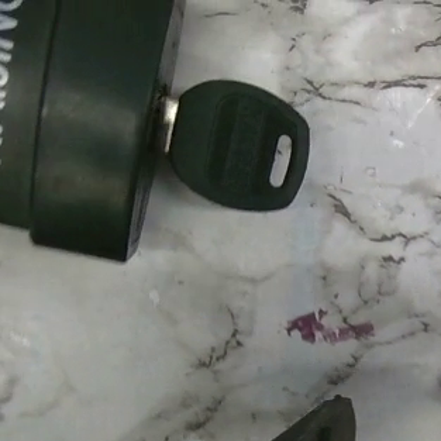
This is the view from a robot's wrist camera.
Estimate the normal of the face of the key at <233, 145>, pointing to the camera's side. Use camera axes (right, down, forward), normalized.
x=0.05, y=0.12, z=-0.99
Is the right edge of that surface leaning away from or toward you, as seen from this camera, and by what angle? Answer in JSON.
{"direction": "away", "degrees": 4}
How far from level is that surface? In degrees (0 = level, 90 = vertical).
1 degree
